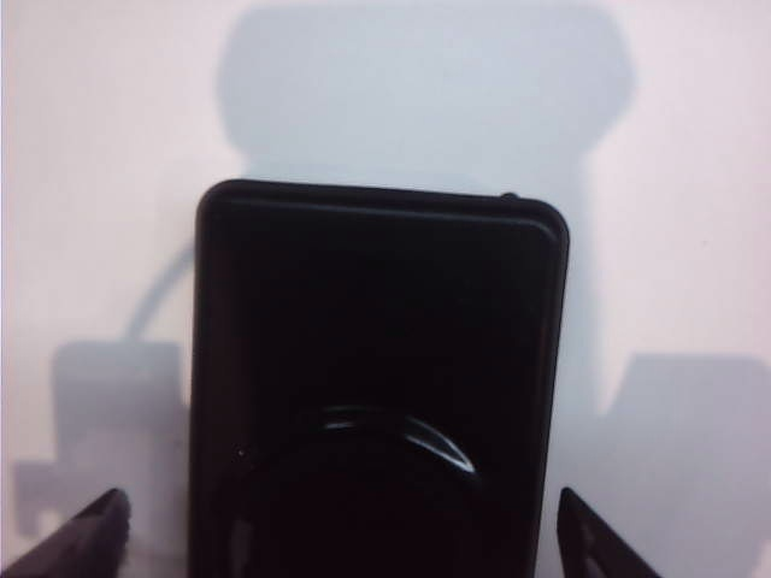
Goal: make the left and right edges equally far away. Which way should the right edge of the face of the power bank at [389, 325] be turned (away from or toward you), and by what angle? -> Turn it away from me by 3 degrees
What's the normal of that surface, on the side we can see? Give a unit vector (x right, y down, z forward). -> (-0.07, 0.06, -1.00)
